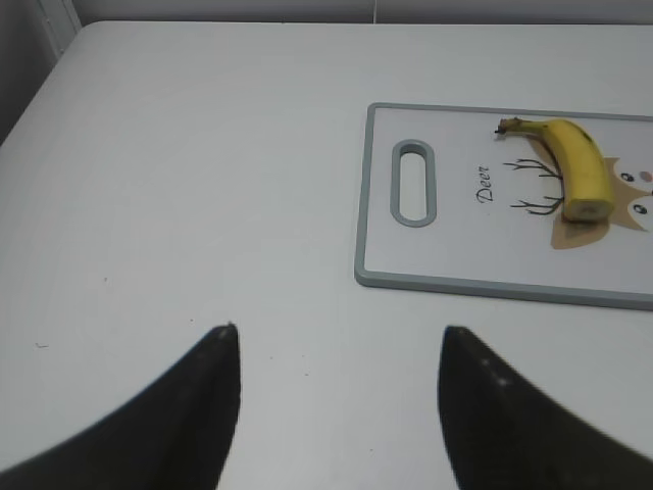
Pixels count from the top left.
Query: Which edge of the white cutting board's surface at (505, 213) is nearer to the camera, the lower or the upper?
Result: Lower.
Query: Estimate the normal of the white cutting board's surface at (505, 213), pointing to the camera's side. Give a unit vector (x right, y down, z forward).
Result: [-0.03, -0.61, -0.79]
